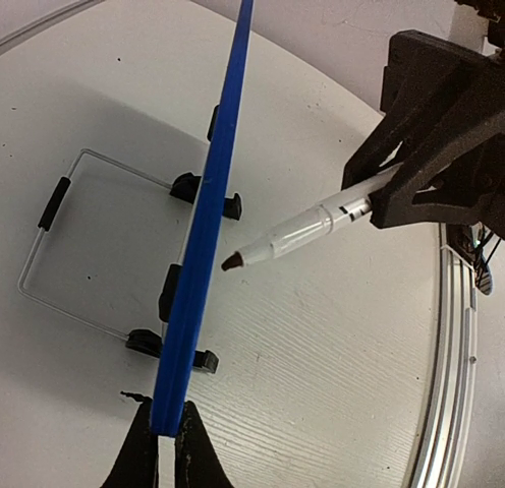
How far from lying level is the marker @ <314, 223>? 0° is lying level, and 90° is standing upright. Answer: 15°
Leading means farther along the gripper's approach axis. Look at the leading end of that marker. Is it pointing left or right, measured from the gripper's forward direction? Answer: right
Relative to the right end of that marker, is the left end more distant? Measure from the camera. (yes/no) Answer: no
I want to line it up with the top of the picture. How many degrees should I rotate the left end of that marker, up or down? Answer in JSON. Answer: {"turn": "up", "degrees": 29}
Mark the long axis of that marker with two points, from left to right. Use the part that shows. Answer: <224, 272> and <402, 171>
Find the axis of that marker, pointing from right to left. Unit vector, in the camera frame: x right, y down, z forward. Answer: x=-0.82, y=0.43, z=-0.37
